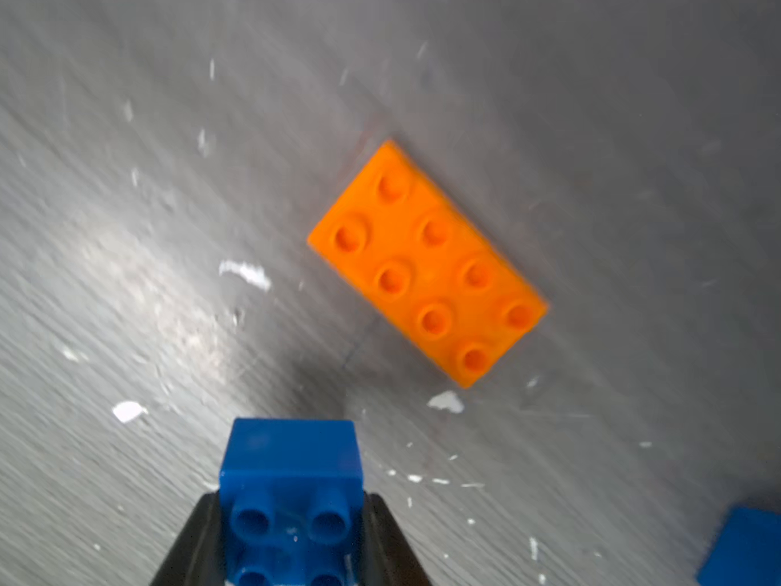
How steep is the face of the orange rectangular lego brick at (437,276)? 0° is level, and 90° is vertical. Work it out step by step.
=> Normal (right, down, forward): [0.16, 0.25, -0.95]
Up: [0.17, 0.25, -0.95]
Result: 1°
